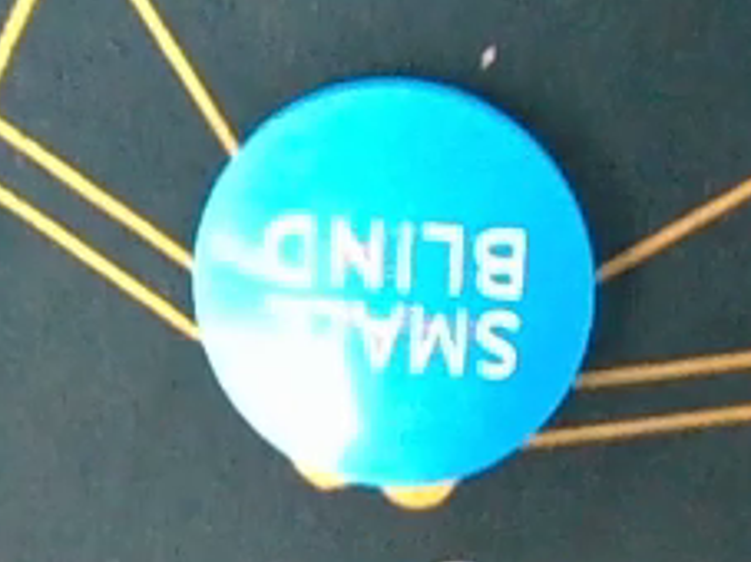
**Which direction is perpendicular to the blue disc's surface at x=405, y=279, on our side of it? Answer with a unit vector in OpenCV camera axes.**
(-0.10, 0.10, -0.99)

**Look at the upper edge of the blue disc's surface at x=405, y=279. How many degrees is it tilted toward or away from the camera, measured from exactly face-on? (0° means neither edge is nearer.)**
6° toward.

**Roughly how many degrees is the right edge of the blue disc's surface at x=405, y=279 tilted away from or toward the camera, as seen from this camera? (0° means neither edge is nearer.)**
5° toward.

